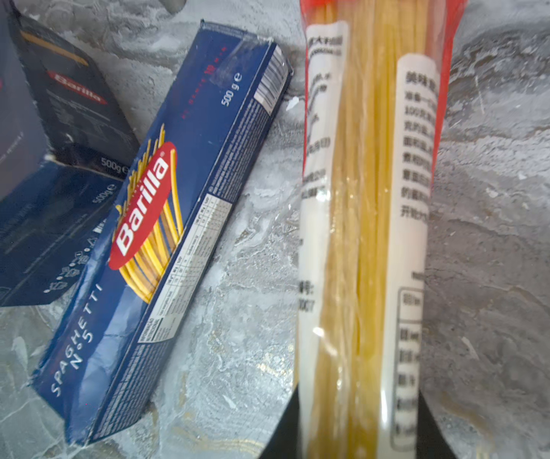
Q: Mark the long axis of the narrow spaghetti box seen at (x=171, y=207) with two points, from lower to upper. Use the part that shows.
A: (x=68, y=444) and (x=252, y=24)
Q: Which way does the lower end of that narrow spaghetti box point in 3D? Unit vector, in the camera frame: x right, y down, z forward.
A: x=-0.38, y=0.93, z=0.03
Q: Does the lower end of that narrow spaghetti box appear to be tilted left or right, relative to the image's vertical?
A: left
